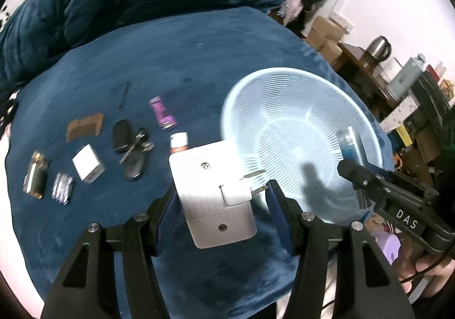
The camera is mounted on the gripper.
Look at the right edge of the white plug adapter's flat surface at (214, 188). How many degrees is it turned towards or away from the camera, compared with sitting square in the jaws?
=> 3° away
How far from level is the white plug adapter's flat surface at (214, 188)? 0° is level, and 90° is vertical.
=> 18°
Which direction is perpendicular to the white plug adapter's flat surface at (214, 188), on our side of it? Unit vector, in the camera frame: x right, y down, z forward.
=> x=0.08, y=-0.10, z=-0.99
